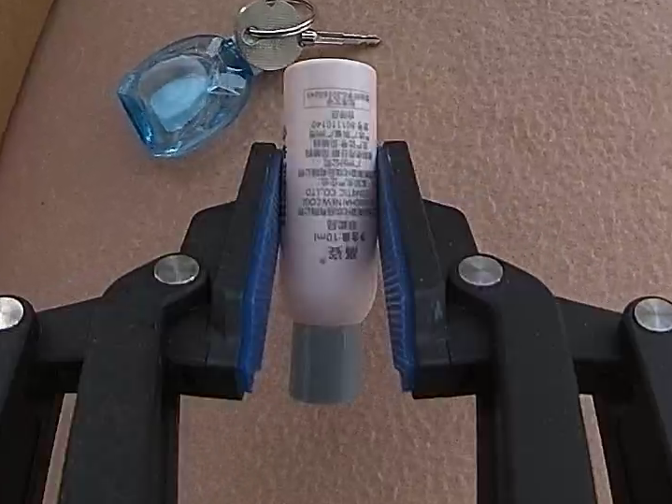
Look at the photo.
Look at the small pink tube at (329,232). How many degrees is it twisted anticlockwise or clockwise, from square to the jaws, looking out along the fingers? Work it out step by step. Ends: upper (327,58); lower (331,404)
Axis, lower to upper (right, down, forward): x=-0.01, y=-0.98, z=-0.20
Fingers: x=-0.01, y=-0.63, z=0.78
Result: Anticlockwise by 1°
